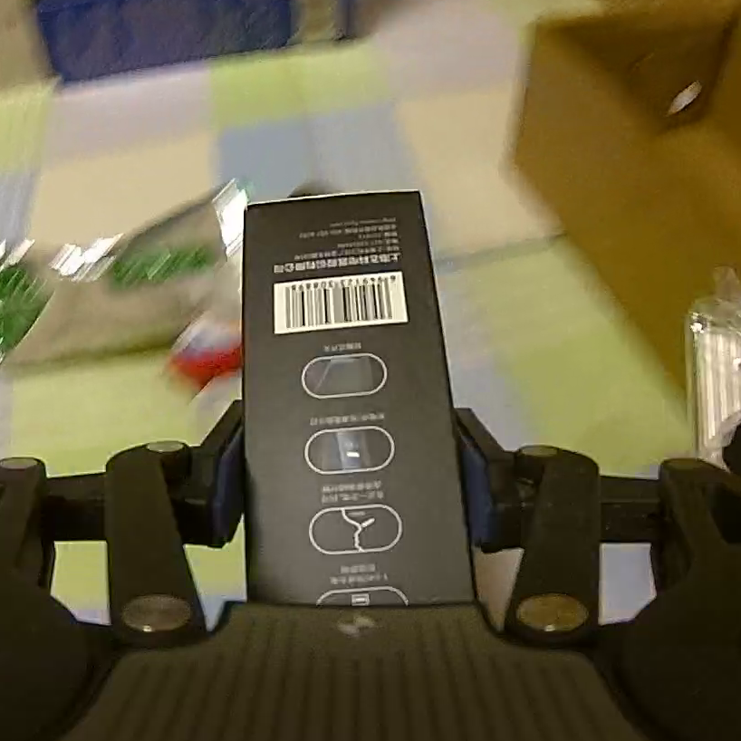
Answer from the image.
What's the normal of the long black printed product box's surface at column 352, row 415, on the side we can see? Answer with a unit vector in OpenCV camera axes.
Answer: [-0.04, -0.39, -0.92]
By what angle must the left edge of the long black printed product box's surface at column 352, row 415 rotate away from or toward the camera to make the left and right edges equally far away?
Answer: turn it toward the camera by 4°
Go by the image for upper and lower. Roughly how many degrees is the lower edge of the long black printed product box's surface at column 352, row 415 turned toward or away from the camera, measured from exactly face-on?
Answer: toward by 19°
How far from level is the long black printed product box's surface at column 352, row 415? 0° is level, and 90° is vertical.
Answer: 9°
